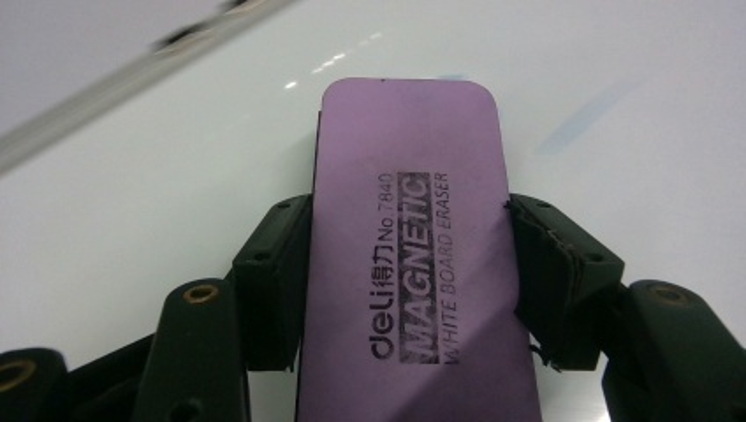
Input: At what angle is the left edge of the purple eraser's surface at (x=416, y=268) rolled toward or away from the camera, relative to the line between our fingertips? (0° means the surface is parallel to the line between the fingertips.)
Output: 2 degrees toward
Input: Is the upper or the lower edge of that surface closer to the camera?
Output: Lower
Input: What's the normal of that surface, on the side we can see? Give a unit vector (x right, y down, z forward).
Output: x=0.03, y=-0.38, z=-0.92
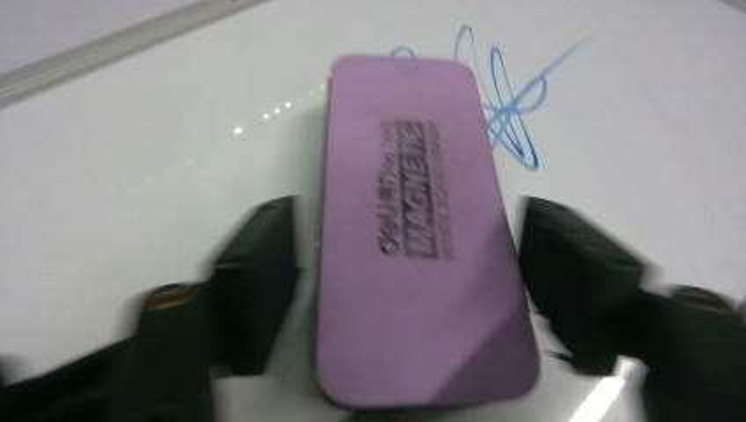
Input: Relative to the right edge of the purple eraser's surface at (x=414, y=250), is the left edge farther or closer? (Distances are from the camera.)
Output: Closer
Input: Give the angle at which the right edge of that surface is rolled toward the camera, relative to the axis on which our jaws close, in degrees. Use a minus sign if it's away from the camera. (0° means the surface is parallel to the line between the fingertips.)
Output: -4
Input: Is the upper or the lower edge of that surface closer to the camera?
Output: Lower
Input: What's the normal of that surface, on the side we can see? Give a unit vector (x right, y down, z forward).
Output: x=0.08, y=-0.48, z=-0.87
